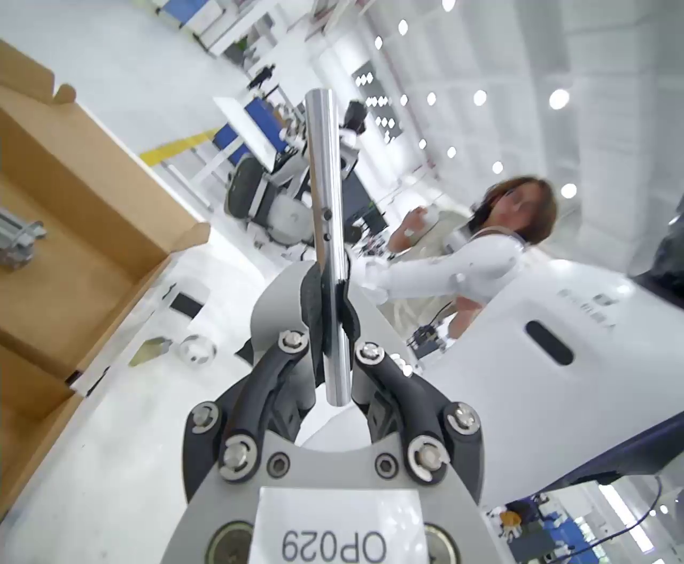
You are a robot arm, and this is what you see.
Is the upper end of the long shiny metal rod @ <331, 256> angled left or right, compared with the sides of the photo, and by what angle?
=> 4° left
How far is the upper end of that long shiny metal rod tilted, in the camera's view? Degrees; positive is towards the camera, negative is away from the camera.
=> 7
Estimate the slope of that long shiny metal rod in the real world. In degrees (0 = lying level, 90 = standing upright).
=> 30°
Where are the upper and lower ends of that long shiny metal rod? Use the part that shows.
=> <319, 89> and <341, 406>
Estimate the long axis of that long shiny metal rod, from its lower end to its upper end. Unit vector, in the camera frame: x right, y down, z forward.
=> x=-0.06, y=-0.98, z=-0.19
